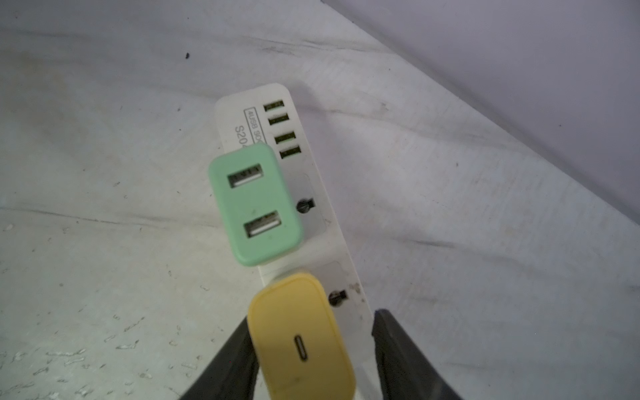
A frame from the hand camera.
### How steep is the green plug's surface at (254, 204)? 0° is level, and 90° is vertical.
2 degrees

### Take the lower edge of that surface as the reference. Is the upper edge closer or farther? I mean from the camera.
farther

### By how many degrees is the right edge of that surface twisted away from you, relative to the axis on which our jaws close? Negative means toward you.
7

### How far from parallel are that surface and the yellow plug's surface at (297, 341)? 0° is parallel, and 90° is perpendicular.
2 degrees

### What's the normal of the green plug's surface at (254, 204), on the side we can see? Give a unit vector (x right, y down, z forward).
[0.14, -0.23, -0.96]

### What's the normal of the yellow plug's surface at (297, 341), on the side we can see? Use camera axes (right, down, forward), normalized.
[0.11, -0.24, -0.96]

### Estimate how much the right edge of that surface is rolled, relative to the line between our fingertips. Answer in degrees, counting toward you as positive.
-6

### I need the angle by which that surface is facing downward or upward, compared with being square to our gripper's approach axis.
41 degrees up

